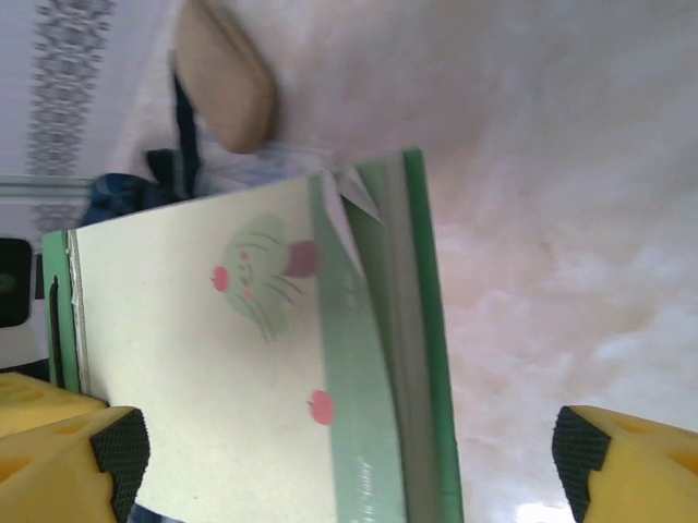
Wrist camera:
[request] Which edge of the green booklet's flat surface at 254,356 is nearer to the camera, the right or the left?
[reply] right
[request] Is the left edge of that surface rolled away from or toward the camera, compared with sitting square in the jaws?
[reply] away
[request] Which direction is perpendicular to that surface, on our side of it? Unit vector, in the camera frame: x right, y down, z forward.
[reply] [-0.53, 0.03, -0.85]
